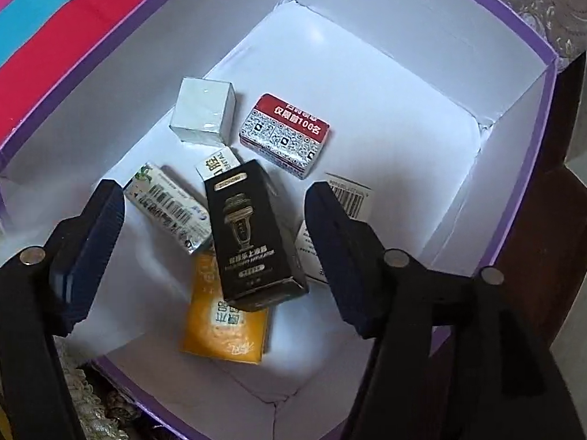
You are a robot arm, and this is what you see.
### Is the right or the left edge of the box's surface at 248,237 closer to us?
The right edge

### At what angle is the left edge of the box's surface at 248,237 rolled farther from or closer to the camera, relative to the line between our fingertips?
23° farther from the camera

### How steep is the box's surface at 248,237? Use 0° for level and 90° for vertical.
13°

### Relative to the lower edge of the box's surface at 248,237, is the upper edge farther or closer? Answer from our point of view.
Farther

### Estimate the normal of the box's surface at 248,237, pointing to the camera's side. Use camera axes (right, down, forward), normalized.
[-0.18, -0.24, -0.95]

